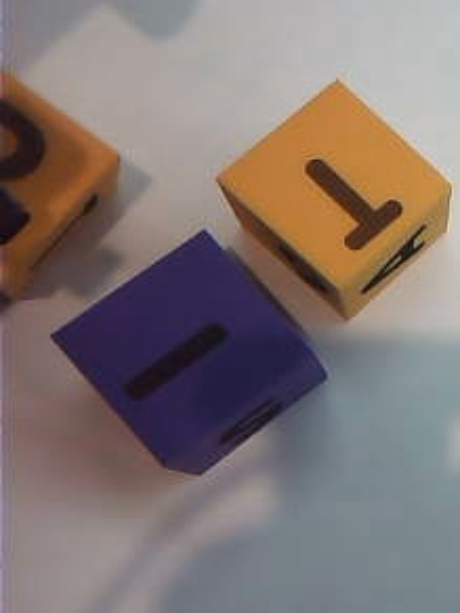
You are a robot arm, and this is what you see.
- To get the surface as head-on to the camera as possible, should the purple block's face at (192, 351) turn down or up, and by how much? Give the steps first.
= Normal (right, down, forward): (-0.15, -0.21, -0.97)
Result: Turn it down by 10°.
